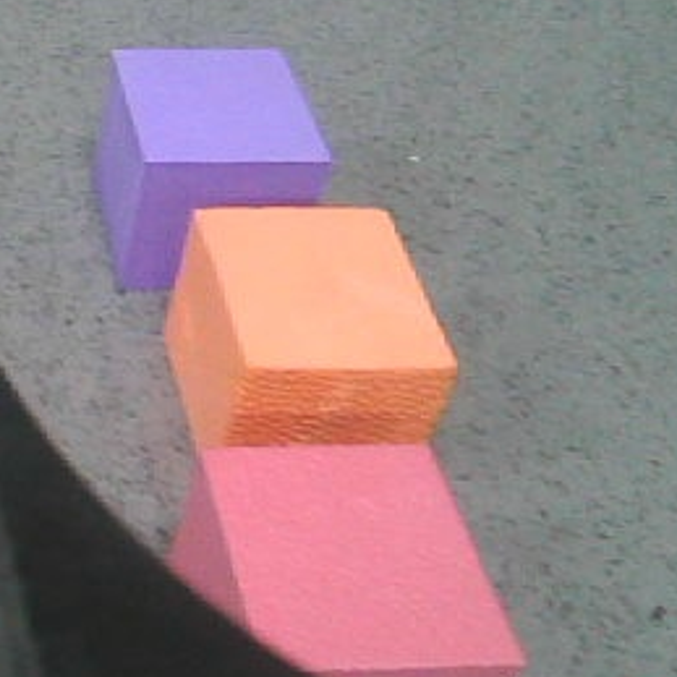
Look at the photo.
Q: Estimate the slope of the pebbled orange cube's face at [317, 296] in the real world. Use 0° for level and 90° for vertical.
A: 1 degree
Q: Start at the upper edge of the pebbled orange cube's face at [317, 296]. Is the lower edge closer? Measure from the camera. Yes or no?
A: yes
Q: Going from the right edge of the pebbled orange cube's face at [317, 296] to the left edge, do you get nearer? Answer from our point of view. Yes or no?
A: yes
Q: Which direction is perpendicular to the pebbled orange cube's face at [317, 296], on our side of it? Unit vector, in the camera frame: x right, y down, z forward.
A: (0.24, -0.66, -0.71)
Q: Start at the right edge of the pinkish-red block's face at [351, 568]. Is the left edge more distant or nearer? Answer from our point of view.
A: nearer
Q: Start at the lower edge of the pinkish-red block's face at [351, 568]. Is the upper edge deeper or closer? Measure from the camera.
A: deeper
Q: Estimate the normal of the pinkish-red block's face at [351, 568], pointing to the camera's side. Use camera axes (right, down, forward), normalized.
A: (0.23, -0.65, -0.72)
